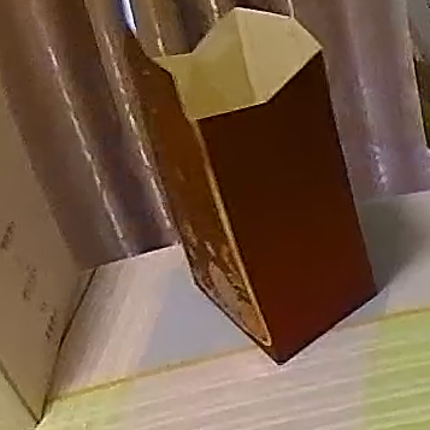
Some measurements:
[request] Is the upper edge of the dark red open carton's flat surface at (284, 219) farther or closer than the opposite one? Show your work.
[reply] Normal (right, down, forward): [0.48, 0.33, -0.82]
Result: closer
